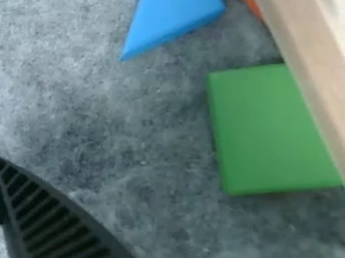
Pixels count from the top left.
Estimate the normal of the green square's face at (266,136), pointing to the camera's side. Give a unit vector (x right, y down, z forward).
(0.03, -0.04, -1.00)
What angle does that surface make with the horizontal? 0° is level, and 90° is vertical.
3 deg
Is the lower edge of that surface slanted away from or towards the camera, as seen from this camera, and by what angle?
Towards by 1 deg
